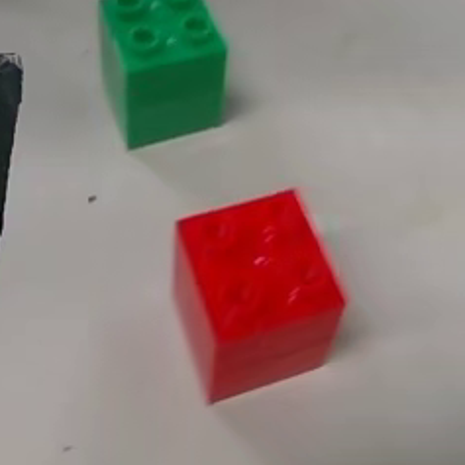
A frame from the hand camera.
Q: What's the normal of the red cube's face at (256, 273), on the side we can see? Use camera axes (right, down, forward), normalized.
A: (-0.02, -0.46, -0.89)
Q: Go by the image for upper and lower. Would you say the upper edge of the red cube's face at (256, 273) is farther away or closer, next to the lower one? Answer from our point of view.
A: farther away
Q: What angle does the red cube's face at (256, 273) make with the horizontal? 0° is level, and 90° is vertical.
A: 6 deg
